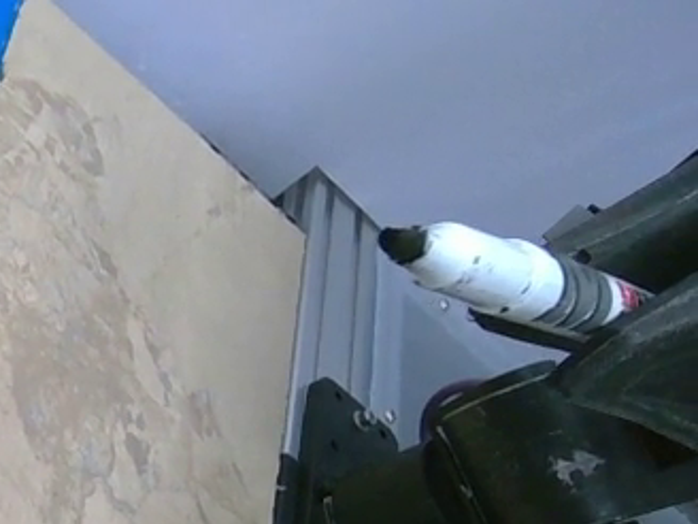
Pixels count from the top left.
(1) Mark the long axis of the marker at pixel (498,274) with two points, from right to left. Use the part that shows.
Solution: (635,318) and (378,235)
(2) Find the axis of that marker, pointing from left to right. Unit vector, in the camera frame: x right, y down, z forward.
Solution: (0.47, 0.18, 0.86)
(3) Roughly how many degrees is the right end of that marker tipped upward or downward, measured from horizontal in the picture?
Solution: 18° down
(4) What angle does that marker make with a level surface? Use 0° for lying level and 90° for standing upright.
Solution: 2°
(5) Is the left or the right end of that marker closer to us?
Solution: Left
